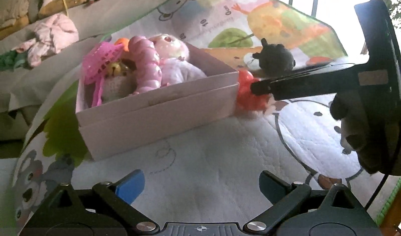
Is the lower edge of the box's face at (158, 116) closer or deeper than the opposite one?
deeper
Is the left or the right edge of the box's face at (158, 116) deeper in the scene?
right
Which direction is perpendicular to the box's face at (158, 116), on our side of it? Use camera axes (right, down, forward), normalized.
[0.48, 0.52, -0.70]
